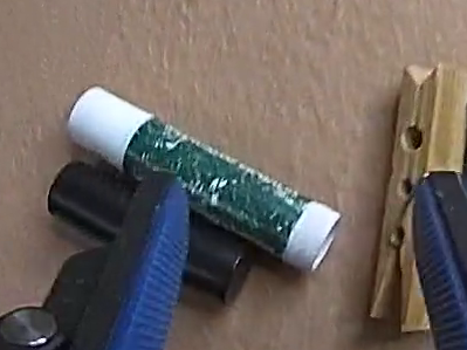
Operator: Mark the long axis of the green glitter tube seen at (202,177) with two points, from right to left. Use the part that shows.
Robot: (330,246) and (76,102)
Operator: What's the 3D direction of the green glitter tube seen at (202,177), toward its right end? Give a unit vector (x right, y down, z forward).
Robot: x=0.85, y=0.46, z=-0.26
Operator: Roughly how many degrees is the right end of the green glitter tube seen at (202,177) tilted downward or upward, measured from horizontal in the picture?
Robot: Down by 29 degrees.
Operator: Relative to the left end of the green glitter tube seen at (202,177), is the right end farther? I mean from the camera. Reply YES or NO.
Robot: NO
